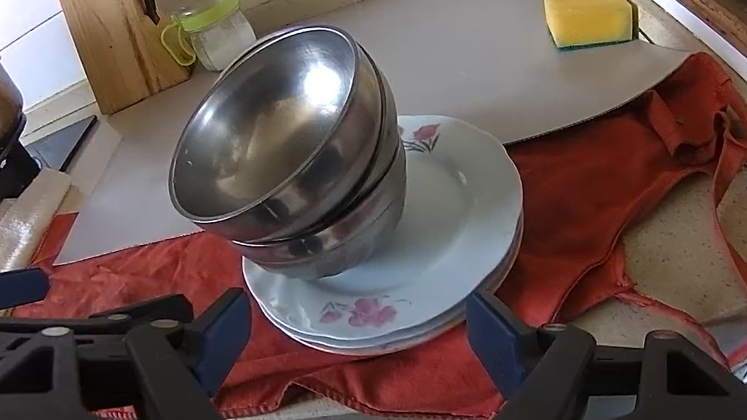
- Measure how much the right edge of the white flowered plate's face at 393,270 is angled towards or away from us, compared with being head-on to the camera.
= 17 deg towards
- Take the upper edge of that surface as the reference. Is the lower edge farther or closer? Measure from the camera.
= closer
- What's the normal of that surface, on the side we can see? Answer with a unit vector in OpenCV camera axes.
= [-0.26, -0.71, -0.66]
